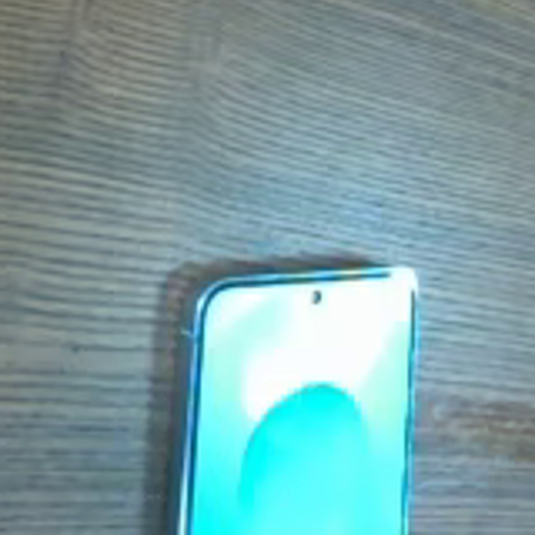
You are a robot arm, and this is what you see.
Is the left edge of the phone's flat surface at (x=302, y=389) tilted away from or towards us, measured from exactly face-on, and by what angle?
40 deg towards.

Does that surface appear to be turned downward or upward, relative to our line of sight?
Down.

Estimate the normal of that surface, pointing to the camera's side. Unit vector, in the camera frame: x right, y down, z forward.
(0.59, 0.19, -0.78)

